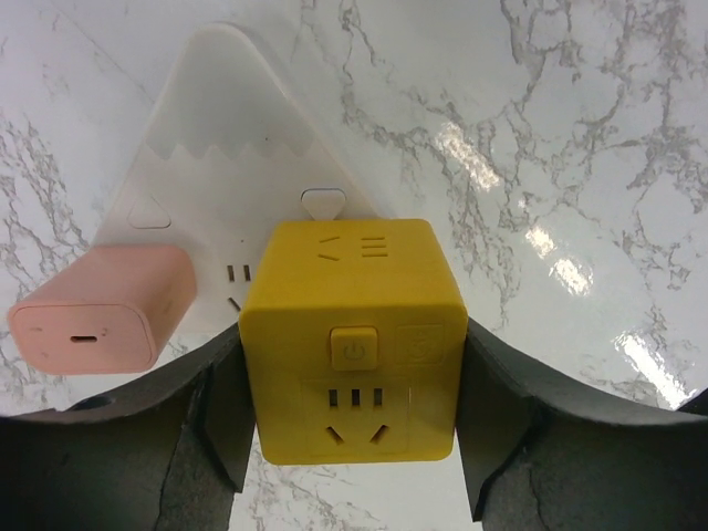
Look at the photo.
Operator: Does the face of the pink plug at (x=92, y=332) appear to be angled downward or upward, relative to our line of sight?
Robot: Downward.
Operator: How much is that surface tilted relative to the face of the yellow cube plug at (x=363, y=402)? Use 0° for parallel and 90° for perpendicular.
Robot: 1 degree.
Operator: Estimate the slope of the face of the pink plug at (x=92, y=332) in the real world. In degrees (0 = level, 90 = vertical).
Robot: 11 degrees.
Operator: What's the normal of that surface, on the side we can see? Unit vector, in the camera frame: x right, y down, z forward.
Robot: x=0.00, y=0.42, z=-0.91
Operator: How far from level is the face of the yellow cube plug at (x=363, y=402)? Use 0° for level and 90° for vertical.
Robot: 10 degrees.
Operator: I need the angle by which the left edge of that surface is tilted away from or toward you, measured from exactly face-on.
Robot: Toward me by 2 degrees.
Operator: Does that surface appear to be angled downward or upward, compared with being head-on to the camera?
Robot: Downward.
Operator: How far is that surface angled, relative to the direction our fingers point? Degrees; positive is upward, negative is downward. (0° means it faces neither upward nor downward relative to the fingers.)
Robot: 26
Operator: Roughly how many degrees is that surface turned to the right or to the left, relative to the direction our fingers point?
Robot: To the right by 2 degrees.
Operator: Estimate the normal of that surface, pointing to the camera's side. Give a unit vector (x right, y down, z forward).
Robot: x=0.01, y=0.40, z=-0.91
